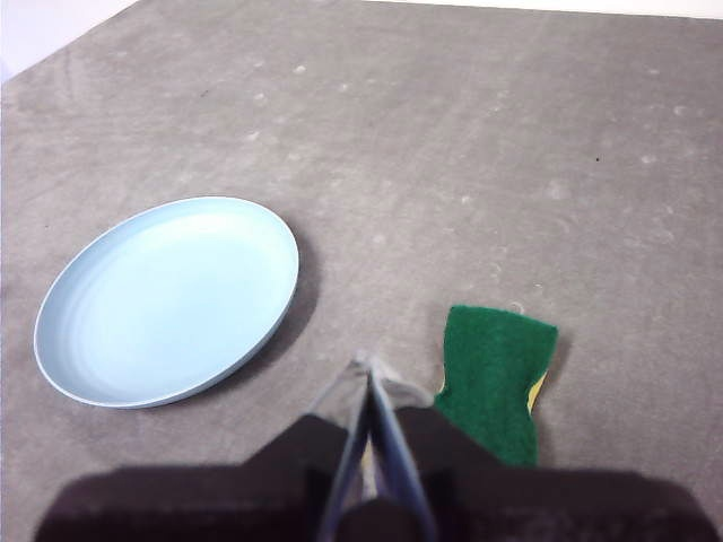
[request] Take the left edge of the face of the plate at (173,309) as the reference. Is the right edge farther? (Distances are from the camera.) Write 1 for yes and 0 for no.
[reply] 0
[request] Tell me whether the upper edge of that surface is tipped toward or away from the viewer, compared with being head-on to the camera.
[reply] Away.
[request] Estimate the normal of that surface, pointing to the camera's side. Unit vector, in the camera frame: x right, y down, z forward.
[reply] x=-0.15, y=-0.64, z=-0.75
